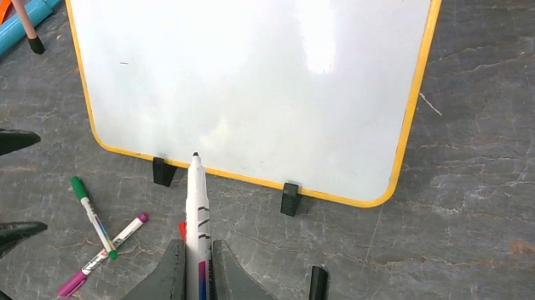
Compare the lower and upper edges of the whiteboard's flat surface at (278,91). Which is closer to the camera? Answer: upper
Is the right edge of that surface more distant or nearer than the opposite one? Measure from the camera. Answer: nearer
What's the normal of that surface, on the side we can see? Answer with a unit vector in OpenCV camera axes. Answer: (-0.36, 0.38, -0.85)
